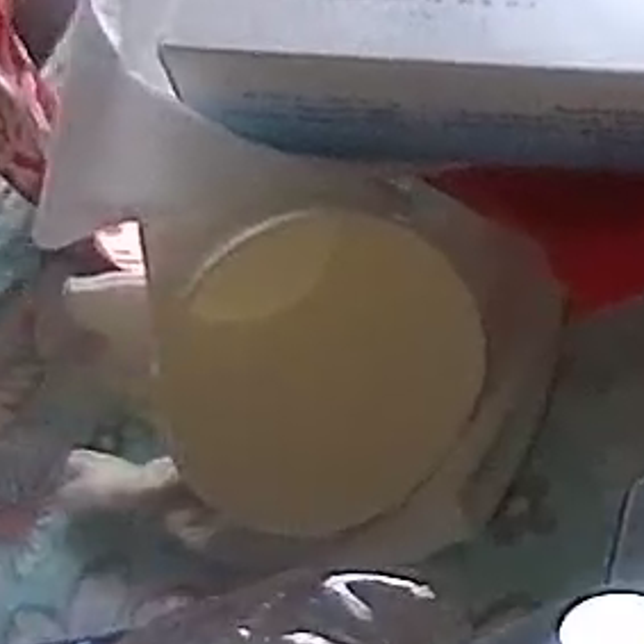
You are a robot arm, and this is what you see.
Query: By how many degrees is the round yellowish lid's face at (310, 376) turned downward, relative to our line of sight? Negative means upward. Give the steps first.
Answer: Normal (right, down, forward): (0.18, 0.44, -0.88)
Result: 29
